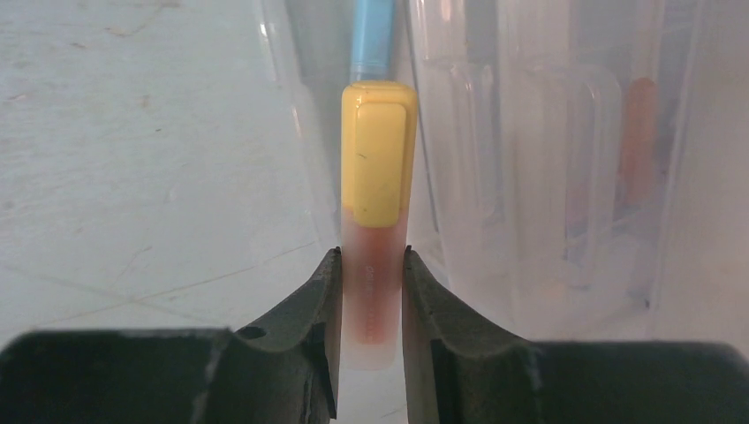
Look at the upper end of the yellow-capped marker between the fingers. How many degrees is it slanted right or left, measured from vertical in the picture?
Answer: 2 deg right
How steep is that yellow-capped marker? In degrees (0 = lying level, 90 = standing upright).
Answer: 5 deg
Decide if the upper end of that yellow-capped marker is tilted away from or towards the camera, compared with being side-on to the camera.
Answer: towards
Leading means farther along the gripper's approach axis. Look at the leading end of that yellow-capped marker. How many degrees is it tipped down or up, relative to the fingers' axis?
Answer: 64 deg up
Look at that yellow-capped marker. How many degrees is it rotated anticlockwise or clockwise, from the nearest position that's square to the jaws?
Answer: 2 deg clockwise
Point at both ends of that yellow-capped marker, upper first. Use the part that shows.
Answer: (379, 81) and (368, 367)
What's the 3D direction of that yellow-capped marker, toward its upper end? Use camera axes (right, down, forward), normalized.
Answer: (0.03, -0.90, -0.43)
